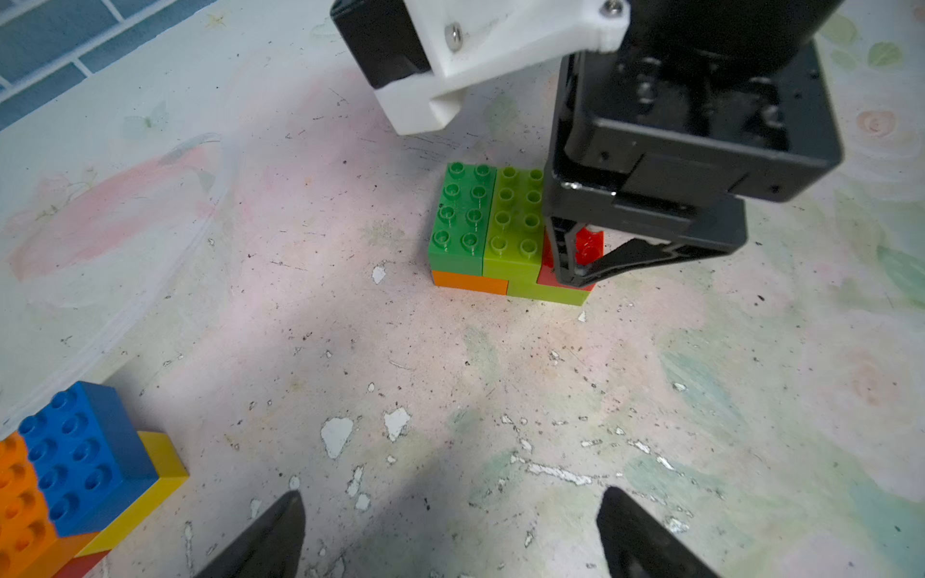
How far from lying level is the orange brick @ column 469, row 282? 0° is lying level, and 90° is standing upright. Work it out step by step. Ends: left column 431, row 277; right column 507, row 288
Axis, right to left (right, down, forward): (-0.99, -0.14, 0.10)
Up: (-0.06, -0.43, -0.90)
Result: 1°
